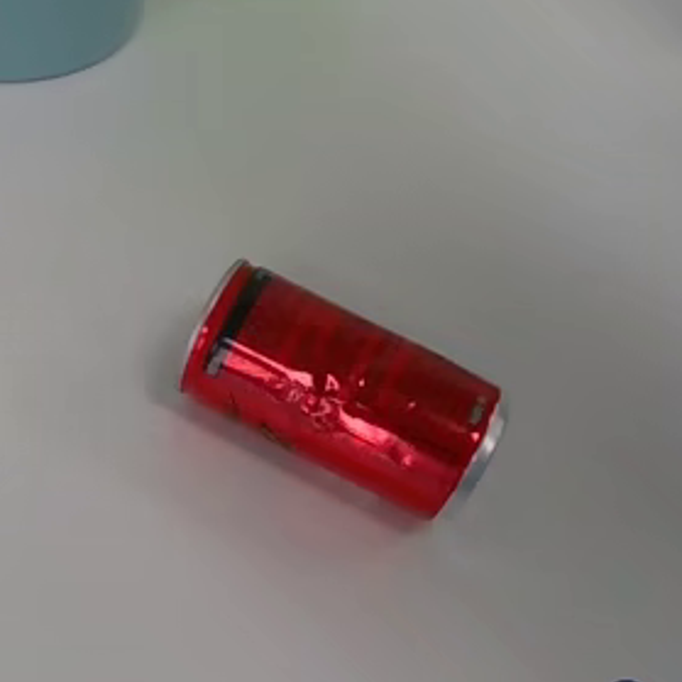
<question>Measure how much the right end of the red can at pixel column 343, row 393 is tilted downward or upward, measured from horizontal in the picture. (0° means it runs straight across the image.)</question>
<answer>28° downward.</answer>
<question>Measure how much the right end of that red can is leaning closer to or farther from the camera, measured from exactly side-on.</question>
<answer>5° farther from the camera.</answer>
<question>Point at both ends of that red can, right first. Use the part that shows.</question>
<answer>column 486, row 468 and column 202, row 319</answer>
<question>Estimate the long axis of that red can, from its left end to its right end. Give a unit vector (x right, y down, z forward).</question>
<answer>[0.88, 0.47, 0.06]</answer>
